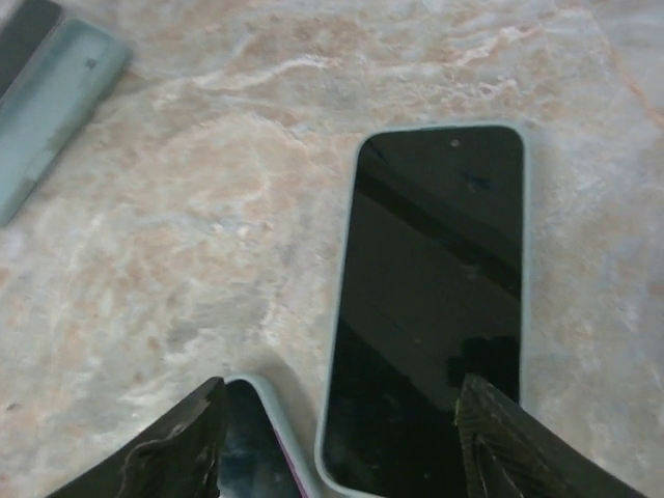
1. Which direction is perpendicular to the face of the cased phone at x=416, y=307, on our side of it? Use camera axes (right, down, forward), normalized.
(-0.31, -0.28, -0.91)
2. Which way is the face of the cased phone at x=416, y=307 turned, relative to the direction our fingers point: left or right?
Left.
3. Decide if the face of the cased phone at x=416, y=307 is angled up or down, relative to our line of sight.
Up.
